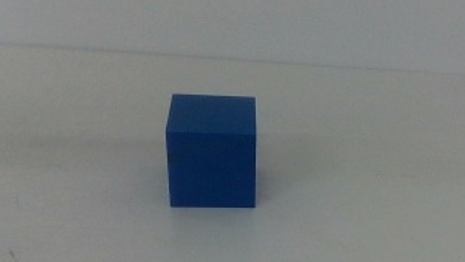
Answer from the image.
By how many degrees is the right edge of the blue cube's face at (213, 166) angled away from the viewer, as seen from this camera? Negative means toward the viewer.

-3

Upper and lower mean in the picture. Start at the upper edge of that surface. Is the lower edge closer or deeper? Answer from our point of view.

deeper

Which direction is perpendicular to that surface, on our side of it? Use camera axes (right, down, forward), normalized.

(-0.03, 0.46, -0.89)

